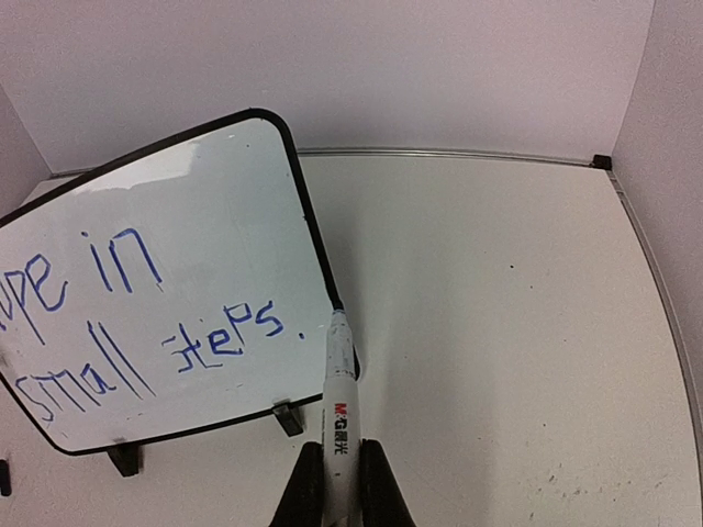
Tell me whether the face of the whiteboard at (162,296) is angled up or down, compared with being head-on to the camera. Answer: down
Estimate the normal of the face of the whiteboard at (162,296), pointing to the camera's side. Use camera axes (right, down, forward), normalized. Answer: [0.19, 0.33, -0.93]
